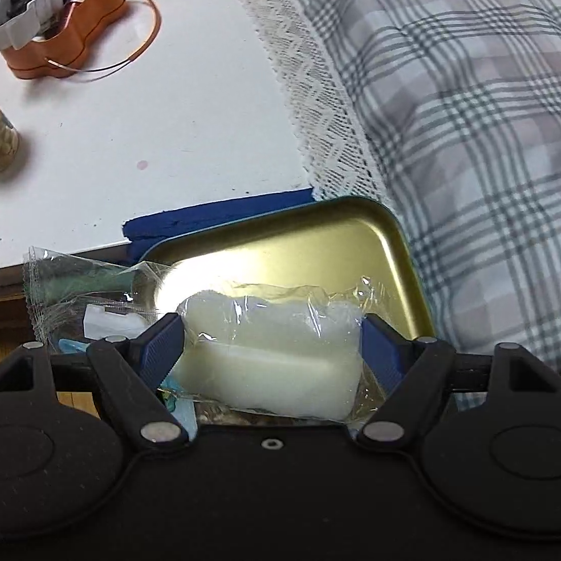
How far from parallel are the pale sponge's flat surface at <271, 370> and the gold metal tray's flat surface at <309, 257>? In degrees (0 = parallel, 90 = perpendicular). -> 5°
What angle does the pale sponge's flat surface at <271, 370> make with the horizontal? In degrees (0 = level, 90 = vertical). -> 8°
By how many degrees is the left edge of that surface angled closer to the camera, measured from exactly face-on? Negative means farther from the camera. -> -3
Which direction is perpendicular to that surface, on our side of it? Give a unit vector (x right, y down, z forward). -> [-0.02, -0.07, -1.00]
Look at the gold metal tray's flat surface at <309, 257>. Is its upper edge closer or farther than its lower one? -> Farther
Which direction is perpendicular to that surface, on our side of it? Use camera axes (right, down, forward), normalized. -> [-0.01, -0.15, -0.99]
